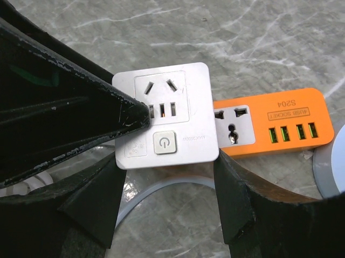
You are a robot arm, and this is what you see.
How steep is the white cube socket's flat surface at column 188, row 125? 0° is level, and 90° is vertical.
3°.
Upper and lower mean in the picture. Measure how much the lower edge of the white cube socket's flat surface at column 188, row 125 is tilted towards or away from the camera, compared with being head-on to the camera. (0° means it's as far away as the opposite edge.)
Towards the camera by 12°.
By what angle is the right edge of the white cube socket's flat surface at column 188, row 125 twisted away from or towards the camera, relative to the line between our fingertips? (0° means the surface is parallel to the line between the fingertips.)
Towards the camera by 5°.
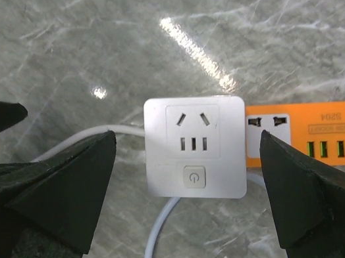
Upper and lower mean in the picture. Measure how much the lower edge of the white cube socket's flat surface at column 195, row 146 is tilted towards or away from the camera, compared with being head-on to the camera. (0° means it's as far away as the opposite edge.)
Away from the camera by 10°.
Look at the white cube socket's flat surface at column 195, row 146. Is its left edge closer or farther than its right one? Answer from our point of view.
Farther.
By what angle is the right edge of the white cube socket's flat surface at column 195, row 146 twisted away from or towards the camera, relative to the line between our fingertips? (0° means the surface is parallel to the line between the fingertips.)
Towards the camera by 7°.
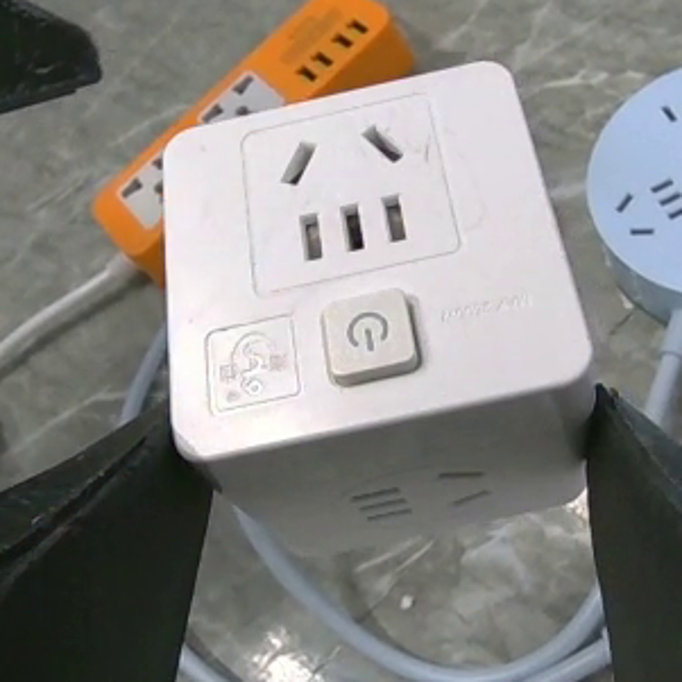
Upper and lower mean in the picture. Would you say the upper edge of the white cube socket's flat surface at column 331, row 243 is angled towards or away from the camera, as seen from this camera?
Away from the camera.
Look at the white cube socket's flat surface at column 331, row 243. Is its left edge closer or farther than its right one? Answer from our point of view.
Farther.
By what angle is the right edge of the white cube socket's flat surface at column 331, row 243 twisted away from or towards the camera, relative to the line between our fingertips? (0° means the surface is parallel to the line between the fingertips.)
Towards the camera by 7°.
